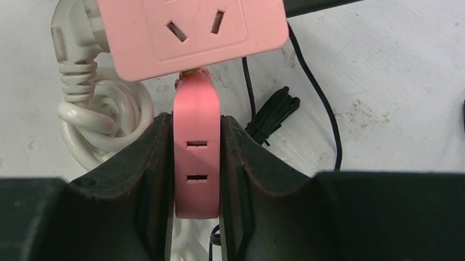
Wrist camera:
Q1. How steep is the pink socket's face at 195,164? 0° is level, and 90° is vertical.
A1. 32°.

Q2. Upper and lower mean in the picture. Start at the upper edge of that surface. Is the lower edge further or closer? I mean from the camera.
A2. Further.

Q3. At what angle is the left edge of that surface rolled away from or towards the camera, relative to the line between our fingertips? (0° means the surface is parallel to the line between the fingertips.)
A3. 1° towards.

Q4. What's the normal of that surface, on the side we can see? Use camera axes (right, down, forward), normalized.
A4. [0.10, 0.31, -0.94]

